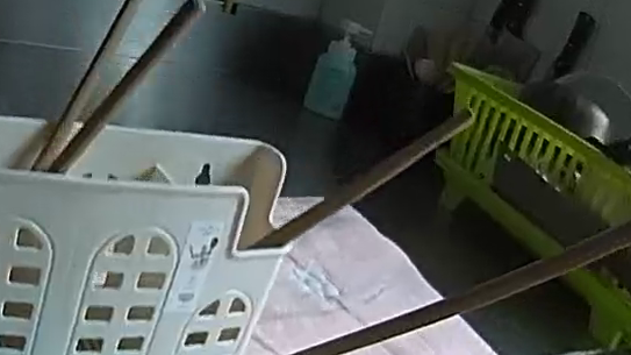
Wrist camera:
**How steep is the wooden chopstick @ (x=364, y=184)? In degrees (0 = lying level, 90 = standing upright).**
54°

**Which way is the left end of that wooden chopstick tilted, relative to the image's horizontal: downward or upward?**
downward

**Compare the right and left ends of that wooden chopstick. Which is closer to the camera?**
the right end

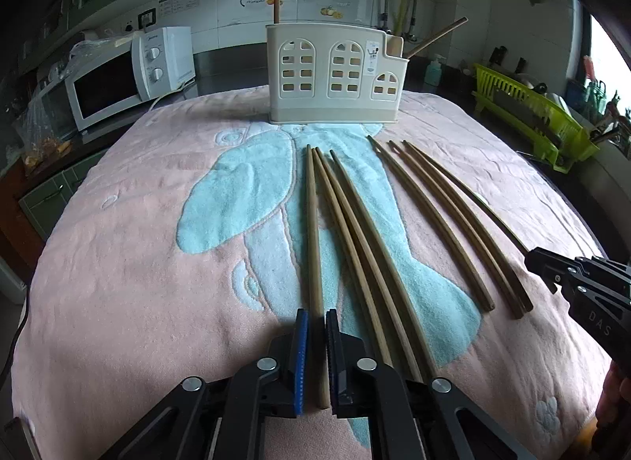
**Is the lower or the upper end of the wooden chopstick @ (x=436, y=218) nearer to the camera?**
the lower end

